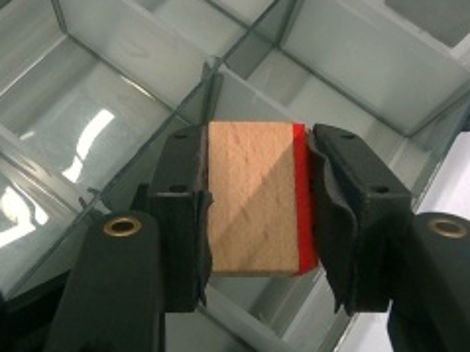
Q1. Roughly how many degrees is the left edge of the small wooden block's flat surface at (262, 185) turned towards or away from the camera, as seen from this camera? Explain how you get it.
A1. Normal (right, down, forward): x=0.06, y=0.06, z=-1.00
Result: Towards the camera by 7°

